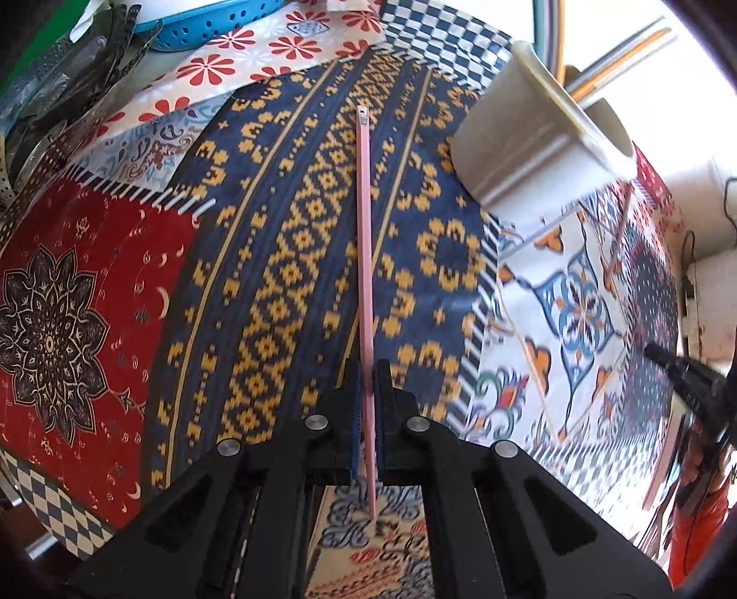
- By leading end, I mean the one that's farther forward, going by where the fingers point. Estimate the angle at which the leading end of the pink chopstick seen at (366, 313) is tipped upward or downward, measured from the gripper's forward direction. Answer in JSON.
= {"direction": "up", "degrees": 66}
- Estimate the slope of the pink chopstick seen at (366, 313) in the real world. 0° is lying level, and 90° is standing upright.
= 0°.
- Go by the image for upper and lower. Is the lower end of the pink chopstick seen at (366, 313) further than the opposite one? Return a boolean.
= False
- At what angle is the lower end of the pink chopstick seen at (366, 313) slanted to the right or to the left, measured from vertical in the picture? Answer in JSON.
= {"direction": "right", "degrees": 1}
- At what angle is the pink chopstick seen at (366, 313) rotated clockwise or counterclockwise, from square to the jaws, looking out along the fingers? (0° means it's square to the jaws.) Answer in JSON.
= {"direction": "CCW", "degrees": 2}
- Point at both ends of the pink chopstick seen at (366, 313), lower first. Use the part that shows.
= (371, 519) and (362, 105)
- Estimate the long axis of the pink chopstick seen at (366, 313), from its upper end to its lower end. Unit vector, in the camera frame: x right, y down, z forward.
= (0.02, 0.99, -0.15)
